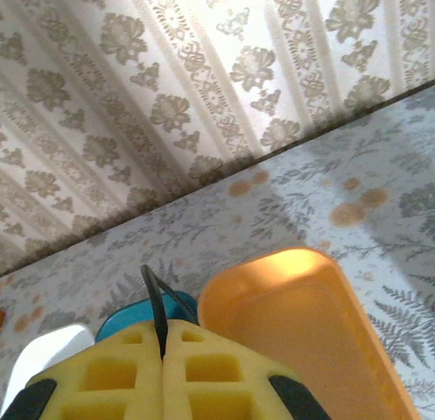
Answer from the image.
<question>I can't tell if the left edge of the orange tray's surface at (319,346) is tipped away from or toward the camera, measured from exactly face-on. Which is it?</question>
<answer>away</answer>
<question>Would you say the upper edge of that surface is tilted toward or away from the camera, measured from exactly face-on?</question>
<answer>away</answer>
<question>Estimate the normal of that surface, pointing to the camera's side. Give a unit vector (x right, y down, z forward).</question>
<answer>[-0.39, -0.59, -0.70]</answer>
